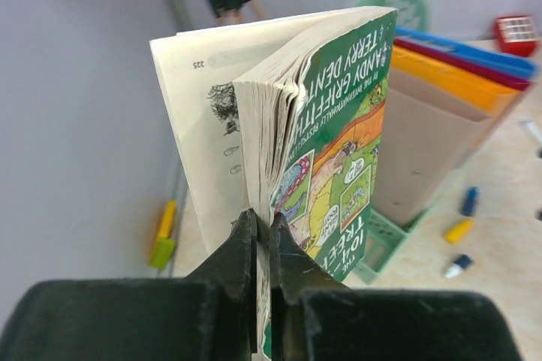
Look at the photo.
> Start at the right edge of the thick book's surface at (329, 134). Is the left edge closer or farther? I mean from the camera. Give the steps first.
Normal (right, down, forward): x=0.76, y=0.32, z=-0.57
Result: Closer.
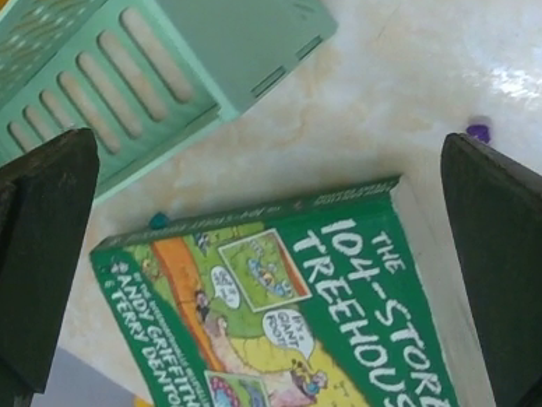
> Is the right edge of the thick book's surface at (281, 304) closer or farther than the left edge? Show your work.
Normal (right, down, forward): x=-0.45, y=0.43, z=-0.78
Result: Closer.
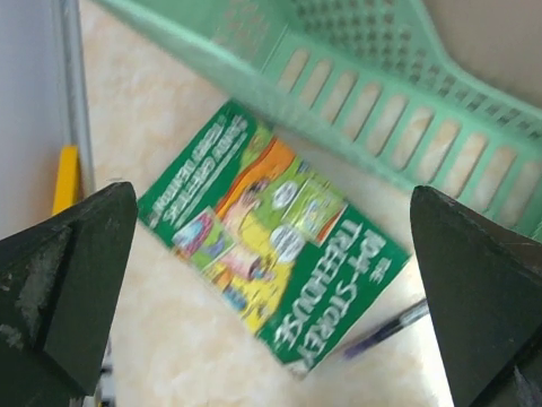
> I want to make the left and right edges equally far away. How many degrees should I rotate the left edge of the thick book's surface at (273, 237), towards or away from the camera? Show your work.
Normal (right, down, forward): x=-0.13, y=-0.05, z=-0.99
Result: Turn it towards the camera by 7 degrees.
